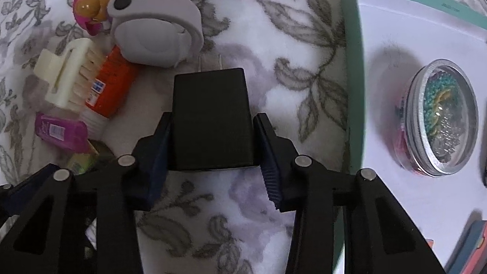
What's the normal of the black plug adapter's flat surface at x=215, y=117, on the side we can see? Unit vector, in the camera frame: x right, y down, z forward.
(-0.01, -0.22, -0.98)
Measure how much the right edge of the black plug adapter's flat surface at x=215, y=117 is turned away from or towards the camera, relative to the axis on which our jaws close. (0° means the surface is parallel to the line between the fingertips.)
8 degrees towards
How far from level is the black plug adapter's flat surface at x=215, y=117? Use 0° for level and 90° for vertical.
7 degrees
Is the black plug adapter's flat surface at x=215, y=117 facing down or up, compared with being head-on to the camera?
Up
